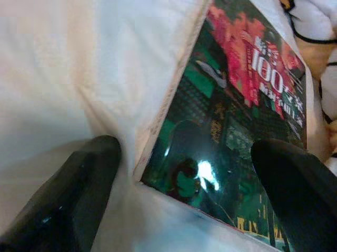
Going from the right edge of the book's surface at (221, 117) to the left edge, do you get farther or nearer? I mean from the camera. Nearer
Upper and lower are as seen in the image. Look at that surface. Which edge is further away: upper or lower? The upper edge
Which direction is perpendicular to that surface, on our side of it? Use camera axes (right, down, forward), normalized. [0.54, -0.22, -0.81]
